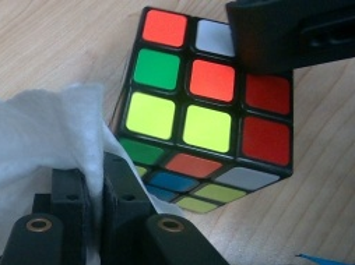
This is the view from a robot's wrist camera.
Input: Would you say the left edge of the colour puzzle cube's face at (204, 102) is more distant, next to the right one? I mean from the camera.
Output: No.
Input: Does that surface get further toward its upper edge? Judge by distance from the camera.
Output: Yes.
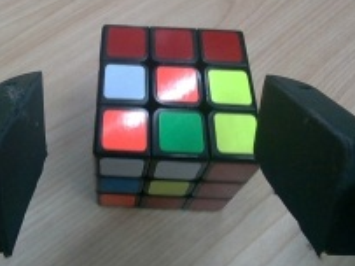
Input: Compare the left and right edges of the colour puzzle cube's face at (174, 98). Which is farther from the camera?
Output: The right edge.
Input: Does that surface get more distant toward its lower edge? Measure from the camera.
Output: No.
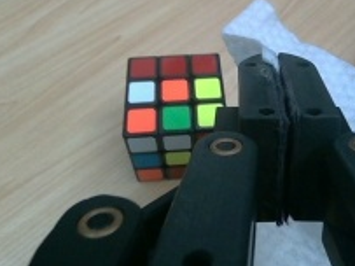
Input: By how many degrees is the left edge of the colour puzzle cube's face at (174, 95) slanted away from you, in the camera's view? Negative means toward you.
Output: 6
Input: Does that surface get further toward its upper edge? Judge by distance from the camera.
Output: Yes.
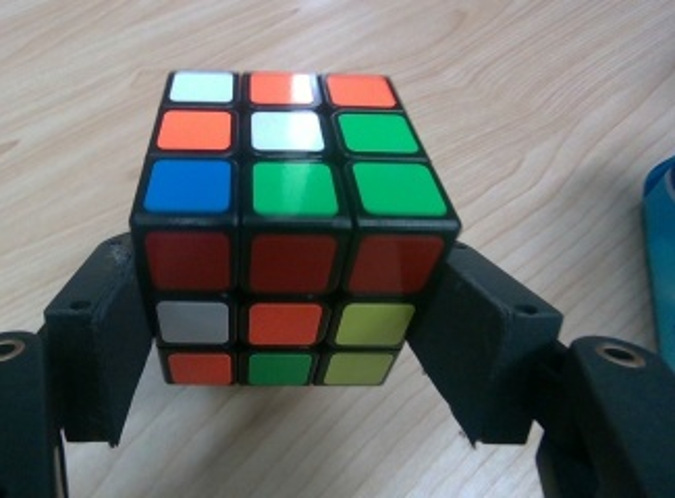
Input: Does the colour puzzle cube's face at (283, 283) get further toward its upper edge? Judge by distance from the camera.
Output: No.
